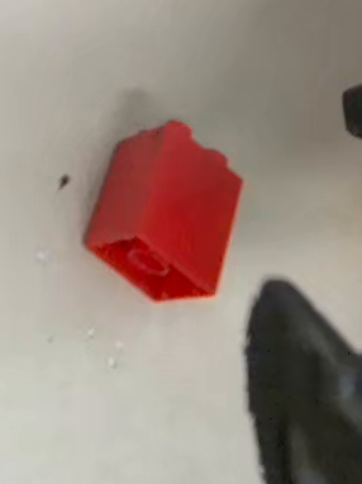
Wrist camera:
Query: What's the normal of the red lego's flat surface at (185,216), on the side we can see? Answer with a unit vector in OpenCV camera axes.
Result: (0.64, -0.11, -0.76)
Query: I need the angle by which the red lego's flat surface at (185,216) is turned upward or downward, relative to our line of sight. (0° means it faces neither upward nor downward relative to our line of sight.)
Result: 10 degrees up
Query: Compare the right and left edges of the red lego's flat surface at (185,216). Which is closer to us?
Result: left
